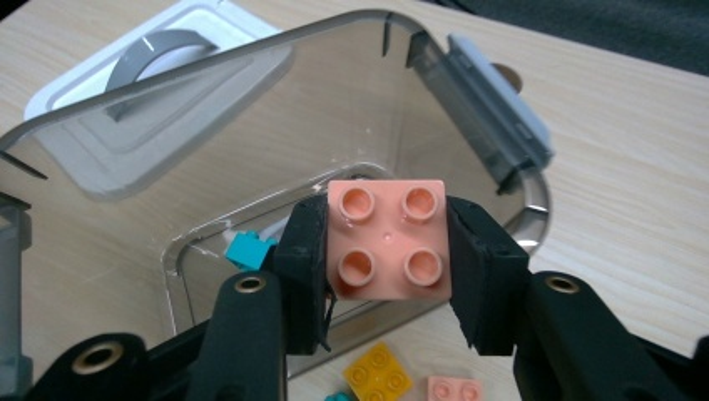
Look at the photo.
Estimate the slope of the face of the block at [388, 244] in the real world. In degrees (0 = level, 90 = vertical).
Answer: 13°
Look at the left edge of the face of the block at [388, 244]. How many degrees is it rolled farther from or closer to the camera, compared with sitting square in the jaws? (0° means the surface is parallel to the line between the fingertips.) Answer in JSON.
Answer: {"direction": "farther", "degrees": 4}
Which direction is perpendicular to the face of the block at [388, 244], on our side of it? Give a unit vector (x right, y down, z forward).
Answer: (-0.07, -0.24, -0.97)
